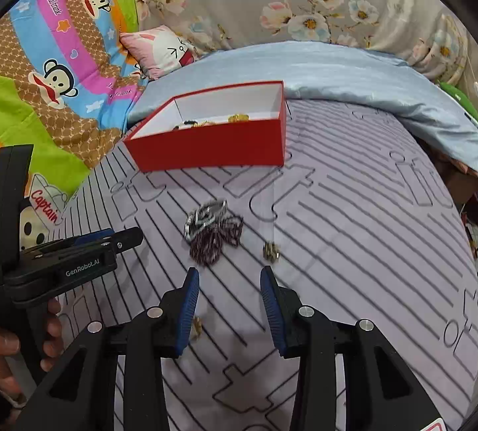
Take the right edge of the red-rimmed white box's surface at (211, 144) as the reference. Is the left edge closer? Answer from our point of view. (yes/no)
No.
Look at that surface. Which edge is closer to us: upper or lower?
Upper.
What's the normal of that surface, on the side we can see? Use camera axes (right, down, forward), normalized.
[-0.19, 0.80, -0.56]
